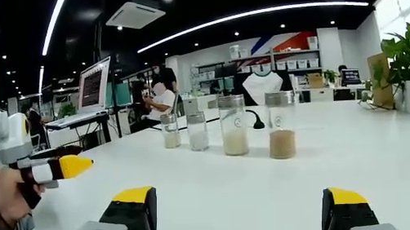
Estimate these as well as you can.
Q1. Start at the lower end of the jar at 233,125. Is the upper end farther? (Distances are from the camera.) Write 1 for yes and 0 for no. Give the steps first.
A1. Ends: upper 230,95; lower 237,155
Axis, lower to upper (right, down, forward): (-0.14, -0.98, -0.12)
Result: 0

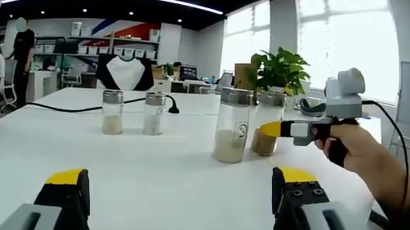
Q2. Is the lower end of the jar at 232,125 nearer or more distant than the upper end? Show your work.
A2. Ends: lower 227,162; upper 236,88
Axis, upper to lower (right, down, forward): (-0.09, 0.97, 0.21)
Result: more distant

